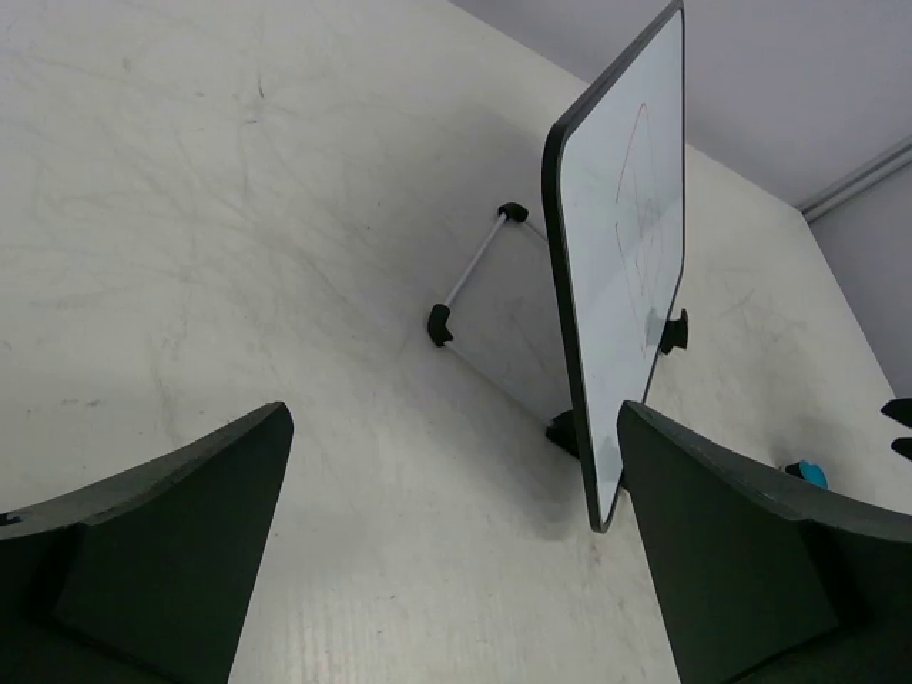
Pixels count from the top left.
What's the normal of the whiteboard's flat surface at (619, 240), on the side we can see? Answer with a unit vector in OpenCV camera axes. (0.88, 0.09, -0.47)
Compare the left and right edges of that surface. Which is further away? the right edge
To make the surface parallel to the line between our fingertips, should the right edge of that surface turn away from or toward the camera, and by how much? turn it 62° toward the camera
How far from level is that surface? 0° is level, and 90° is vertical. 40°
